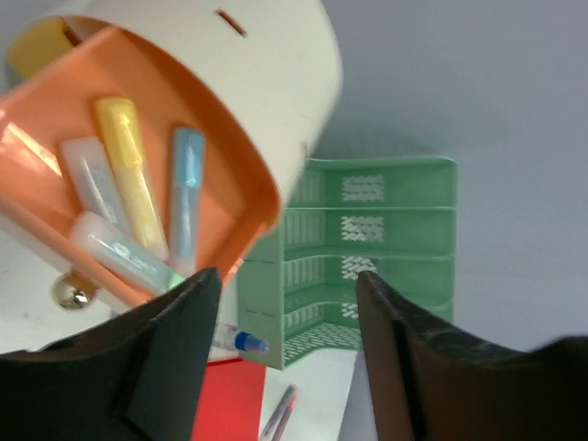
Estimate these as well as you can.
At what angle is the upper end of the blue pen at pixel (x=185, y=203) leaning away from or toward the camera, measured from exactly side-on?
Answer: 0 degrees
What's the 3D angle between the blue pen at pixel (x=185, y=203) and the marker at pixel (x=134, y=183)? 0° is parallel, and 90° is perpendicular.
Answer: 19 degrees
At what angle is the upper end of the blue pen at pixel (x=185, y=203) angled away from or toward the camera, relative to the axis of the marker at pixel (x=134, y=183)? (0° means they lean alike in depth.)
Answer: away from the camera by 10 degrees
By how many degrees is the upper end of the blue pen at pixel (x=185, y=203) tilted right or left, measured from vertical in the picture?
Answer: right by 4 degrees
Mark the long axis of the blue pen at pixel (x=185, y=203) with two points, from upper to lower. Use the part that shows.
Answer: (x=191, y=127) and (x=180, y=276)
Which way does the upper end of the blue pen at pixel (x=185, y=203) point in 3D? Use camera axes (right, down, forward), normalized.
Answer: (0.09, -1.00, -0.02)
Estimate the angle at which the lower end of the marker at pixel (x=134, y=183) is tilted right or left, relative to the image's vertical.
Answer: right by 14 degrees
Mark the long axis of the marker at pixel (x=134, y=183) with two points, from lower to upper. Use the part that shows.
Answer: (x=154, y=262) and (x=112, y=97)
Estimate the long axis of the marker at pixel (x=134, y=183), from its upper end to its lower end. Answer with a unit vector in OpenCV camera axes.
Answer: (0.13, 0.96, 0.26)
